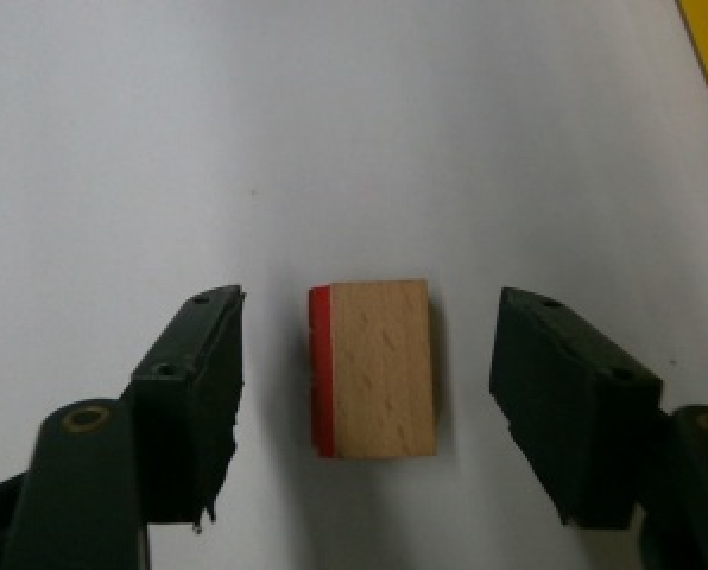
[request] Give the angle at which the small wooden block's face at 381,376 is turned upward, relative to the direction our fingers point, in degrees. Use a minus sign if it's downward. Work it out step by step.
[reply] Normal (right, down, forward): x=0.01, y=-0.14, z=-0.99
Fingers: x=-0.07, y=-0.31, z=0.95
Result: 26
